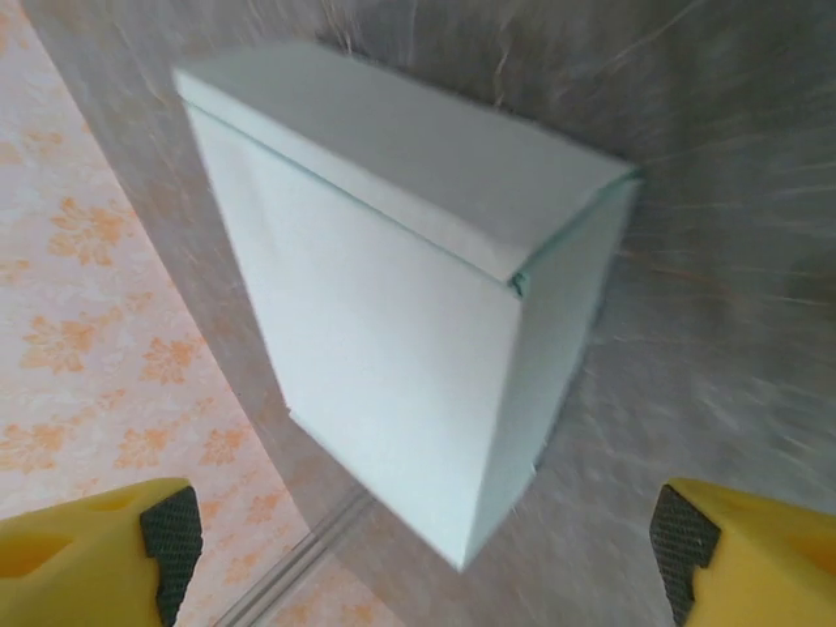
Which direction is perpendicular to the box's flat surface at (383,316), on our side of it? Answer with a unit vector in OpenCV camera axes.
x=-0.66, y=0.54, z=-0.52
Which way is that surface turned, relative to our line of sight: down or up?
down
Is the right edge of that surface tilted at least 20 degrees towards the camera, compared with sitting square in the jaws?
yes
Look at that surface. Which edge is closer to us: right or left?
the right edge
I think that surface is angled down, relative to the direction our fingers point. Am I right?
yes
